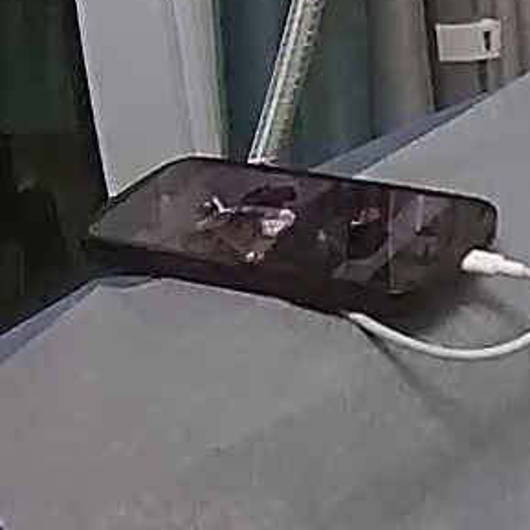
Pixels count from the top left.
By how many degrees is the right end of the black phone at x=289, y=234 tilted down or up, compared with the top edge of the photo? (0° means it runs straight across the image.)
8 degrees down

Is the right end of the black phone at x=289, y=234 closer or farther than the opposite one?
Closer

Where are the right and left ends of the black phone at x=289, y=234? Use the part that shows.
x=490, y=266 and x=89, y=206

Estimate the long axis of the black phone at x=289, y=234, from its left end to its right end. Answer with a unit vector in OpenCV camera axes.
[0.85, 0.15, -0.51]

